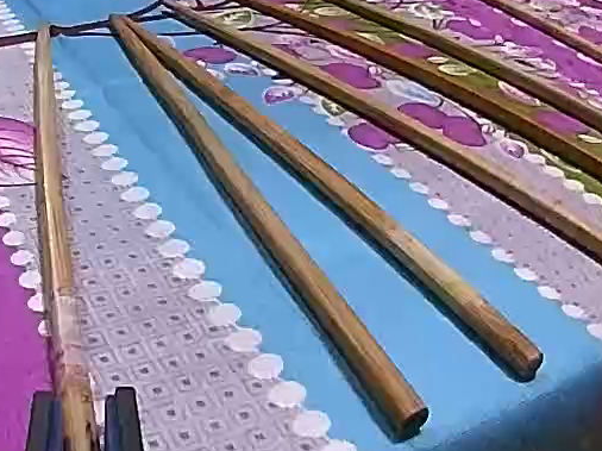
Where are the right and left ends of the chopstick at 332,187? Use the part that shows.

536,371 and 113,15

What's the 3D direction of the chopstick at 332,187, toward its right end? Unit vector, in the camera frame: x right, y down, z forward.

[0.55, 0.51, -0.66]

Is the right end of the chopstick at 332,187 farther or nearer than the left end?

nearer

